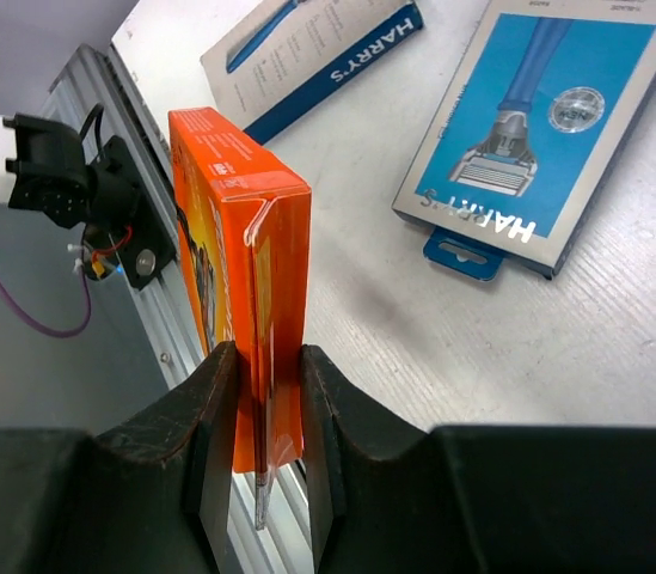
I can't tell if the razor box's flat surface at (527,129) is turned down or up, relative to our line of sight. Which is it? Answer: up
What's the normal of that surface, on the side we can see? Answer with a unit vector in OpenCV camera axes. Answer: [-0.45, -0.14, -0.88]
